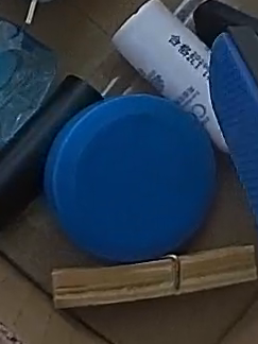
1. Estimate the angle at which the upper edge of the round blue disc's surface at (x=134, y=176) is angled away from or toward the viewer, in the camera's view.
5 deg toward the viewer
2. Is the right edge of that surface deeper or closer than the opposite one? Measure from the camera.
deeper
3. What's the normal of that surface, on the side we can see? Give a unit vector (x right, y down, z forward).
[0.36, 0.08, -0.93]
